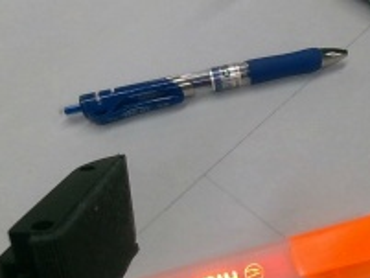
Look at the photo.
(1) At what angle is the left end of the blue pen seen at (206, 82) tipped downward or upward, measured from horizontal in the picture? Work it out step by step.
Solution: Ends: left (65, 114); right (346, 51)
Result: down by 13°
